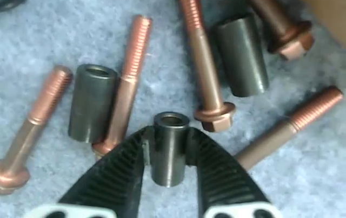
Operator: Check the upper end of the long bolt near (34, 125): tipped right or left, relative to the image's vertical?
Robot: Right.
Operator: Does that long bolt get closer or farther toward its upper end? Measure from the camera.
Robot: Closer.
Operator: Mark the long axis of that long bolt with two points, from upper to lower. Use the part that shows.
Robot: (64, 66) and (0, 193)
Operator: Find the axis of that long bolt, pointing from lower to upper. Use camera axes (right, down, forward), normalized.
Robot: x=0.53, y=-0.79, z=-0.30
